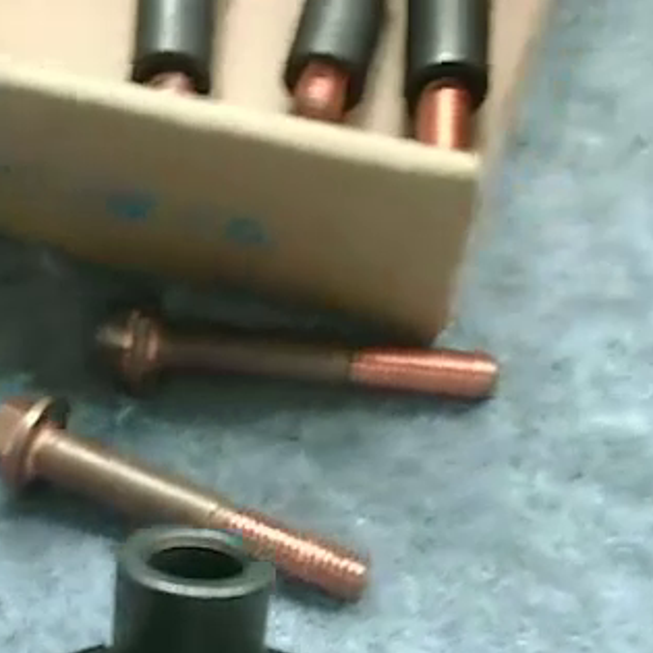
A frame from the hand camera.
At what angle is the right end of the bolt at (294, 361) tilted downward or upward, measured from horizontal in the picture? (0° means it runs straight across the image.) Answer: 5° down
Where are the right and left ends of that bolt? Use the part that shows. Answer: (496, 378) and (96, 344)
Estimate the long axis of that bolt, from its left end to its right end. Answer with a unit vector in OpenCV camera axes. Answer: x=1.00, y=0.09, z=0.01
